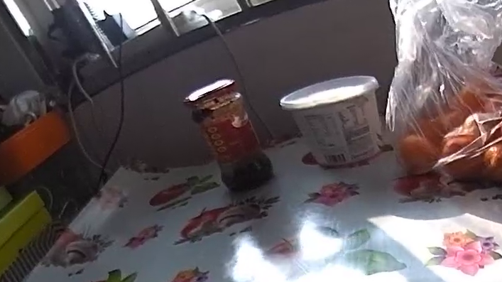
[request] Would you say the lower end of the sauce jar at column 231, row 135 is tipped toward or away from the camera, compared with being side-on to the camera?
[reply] Away.
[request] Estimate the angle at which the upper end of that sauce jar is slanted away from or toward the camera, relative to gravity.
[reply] 0°.
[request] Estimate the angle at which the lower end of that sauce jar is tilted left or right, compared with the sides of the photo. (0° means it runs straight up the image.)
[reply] 27° right.
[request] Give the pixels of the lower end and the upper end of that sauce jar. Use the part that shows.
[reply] column 256, row 186 and column 205, row 86
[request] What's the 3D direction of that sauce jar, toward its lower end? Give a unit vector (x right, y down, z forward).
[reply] (0.40, 0.88, 0.25)
